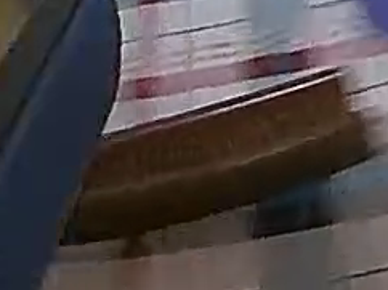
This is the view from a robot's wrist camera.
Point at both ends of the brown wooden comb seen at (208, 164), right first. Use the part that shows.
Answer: (358, 107) and (56, 215)
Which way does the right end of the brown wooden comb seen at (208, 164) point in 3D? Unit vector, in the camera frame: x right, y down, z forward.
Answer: x=0.93, y=-0.35, z=-0.02
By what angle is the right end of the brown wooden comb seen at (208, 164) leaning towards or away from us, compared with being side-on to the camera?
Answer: 1 deg towards us
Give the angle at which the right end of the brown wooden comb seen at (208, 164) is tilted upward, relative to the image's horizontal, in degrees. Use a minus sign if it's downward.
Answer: 20
